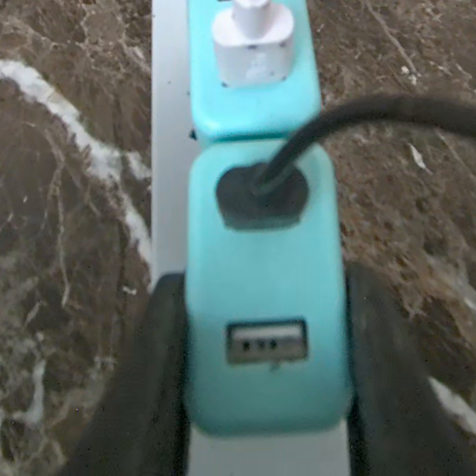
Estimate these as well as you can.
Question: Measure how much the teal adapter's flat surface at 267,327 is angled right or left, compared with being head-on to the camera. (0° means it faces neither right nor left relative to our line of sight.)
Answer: 0°

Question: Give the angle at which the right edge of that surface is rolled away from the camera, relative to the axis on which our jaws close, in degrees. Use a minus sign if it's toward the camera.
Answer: 0

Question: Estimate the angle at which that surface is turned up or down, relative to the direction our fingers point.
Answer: 45° up

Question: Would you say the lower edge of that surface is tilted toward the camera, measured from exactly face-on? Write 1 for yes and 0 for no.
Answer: 0

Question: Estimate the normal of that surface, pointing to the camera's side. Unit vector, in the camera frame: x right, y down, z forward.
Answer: [-0.06, 0.07, -1.00]

